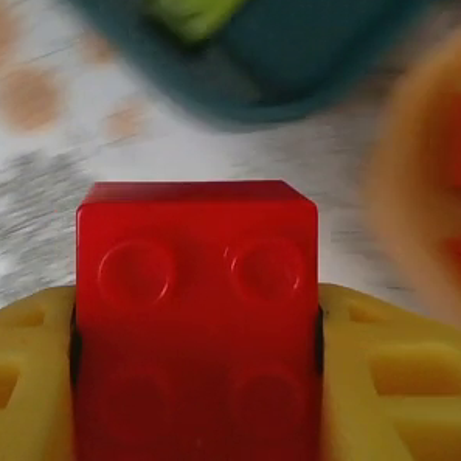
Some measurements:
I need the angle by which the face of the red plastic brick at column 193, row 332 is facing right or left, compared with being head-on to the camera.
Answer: 4 degrees right
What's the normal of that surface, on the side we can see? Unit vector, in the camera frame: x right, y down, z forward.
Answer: [0.13, 0.04, -0.99]
